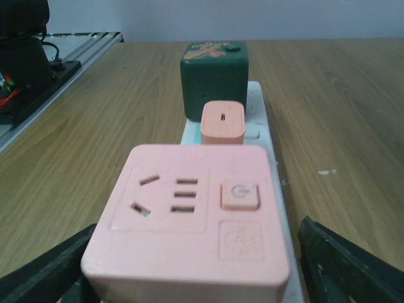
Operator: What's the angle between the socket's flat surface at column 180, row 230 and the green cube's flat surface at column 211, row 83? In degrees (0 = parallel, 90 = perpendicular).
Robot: 88 deg
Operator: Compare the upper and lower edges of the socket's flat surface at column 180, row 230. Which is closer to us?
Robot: the lower edge
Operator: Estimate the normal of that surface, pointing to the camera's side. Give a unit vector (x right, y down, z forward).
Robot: x=-0.04, y=-0.77, z=-0.64
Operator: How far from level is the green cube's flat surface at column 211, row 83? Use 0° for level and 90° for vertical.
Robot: 89 deg
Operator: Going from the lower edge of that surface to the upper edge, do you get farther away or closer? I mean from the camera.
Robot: closer
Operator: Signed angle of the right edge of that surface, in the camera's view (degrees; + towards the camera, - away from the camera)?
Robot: 2
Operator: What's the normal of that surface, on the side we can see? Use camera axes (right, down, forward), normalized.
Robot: x=-0.06, y=0.62, z=-0.78
